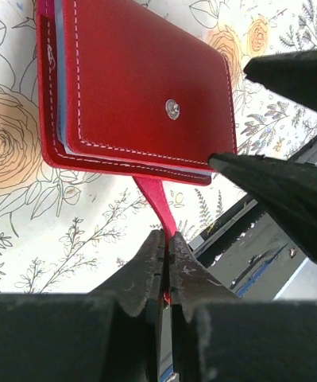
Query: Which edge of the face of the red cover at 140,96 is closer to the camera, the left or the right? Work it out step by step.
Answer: Normal (right, down, forward): x=0.72, y=-0.10, z=-0.69
Result: Left.
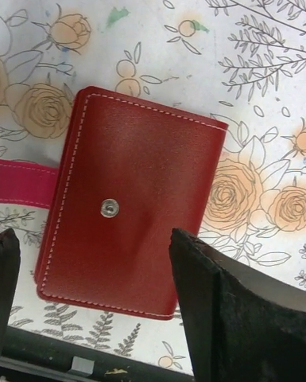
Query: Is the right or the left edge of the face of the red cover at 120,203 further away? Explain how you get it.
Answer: Normal (right, down, forward): x=0.27, y=0.16, z=-0.95
Result: Right.
